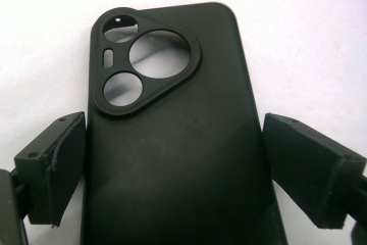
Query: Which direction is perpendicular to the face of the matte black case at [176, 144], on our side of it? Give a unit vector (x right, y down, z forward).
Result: x=0.11, y=-0.27, z=-0.95
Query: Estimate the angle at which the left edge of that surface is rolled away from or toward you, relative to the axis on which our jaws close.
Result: away by 2°
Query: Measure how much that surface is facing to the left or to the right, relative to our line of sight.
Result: right by 5°
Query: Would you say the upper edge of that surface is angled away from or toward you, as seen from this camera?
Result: away
